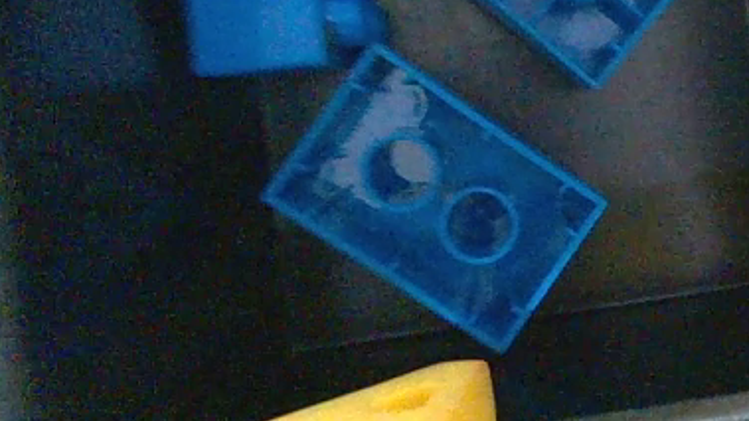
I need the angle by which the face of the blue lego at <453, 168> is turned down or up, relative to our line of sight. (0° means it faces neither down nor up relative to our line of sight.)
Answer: down by 5°
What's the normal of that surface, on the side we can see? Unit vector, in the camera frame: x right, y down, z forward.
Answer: [-0.11, 0.14, -0.98]
